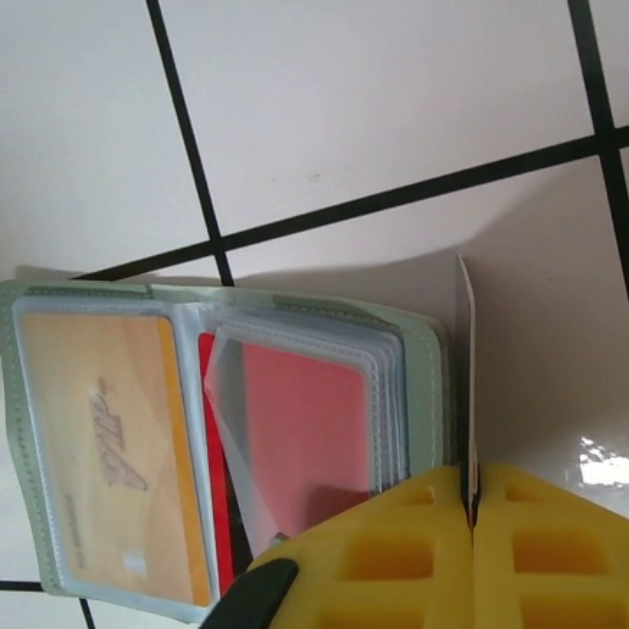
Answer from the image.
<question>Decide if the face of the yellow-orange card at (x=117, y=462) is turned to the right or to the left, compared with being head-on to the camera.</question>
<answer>Left.</answer>
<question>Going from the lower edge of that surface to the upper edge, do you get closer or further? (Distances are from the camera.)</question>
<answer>Closer.</answer>
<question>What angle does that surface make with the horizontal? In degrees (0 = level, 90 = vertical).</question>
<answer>2 deg.</answer>
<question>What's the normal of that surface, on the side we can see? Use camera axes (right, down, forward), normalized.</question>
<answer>x=-0.58, y=0.20, z=-0.79</answer>
